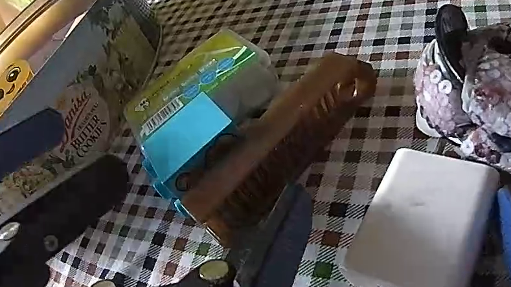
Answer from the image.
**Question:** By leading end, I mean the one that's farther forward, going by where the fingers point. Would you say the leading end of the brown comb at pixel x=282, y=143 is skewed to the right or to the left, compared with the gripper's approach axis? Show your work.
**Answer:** Ends: upper x=362, y=58; lower x=206, y=229
Axis, lower to upper (right, down, forward): [0.68, -0.71, 0.20]
Fingers: [0.34, -0.38, 0.86]
Result: To the right

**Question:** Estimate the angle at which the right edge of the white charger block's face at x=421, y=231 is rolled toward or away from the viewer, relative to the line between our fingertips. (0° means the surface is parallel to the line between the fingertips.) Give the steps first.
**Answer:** Normal (right, down, forward): [-0.43, -0.60, -0.67]
Line between the fingertips: [0.94, 0.03, -0.35]
Result: Toward the viewer by 10°

